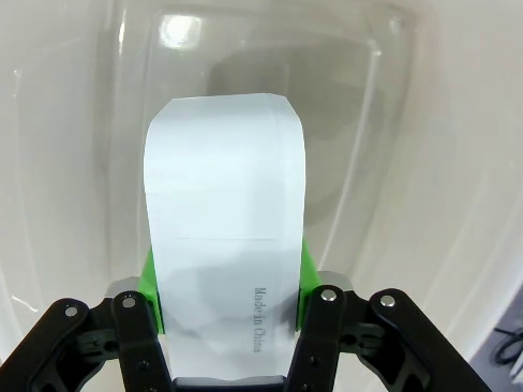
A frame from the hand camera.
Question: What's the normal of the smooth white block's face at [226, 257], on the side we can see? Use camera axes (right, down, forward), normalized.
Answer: (0.08, 0.38, -0.92)

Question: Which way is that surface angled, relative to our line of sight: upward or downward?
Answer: Down.

